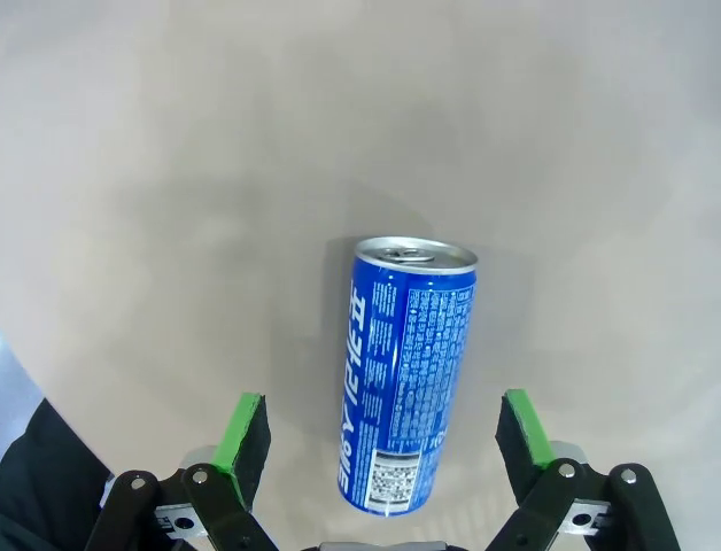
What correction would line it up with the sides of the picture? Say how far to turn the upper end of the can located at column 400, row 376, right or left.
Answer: Turn it 8° left
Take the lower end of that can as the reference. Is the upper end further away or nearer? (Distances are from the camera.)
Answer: Nearer
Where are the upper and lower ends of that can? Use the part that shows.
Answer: column 417, row 238 and column 378, row 514
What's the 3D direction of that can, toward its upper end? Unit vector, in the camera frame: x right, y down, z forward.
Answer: (0.08, -0.96, -0.27)
